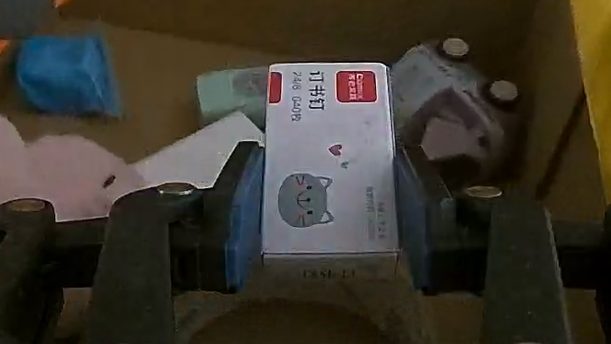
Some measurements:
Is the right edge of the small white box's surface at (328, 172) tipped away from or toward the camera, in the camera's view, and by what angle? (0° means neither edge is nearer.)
2 deg away from the camera
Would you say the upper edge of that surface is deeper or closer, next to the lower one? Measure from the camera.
deeper
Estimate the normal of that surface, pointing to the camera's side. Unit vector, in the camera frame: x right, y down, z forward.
[0.00, -0.52, -0.85]
